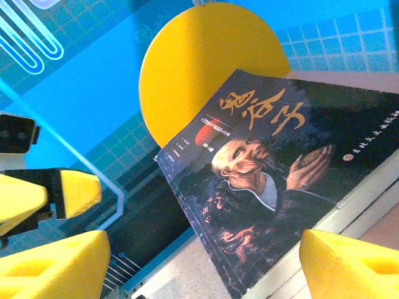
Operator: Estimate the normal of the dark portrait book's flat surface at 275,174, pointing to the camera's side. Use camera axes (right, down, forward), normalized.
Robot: [-0.58, -0.67, -0.46]
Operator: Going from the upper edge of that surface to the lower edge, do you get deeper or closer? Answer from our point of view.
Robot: Closer.
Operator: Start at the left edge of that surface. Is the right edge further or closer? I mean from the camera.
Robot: Closer.
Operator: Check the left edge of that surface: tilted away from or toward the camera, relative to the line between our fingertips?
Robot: Away.
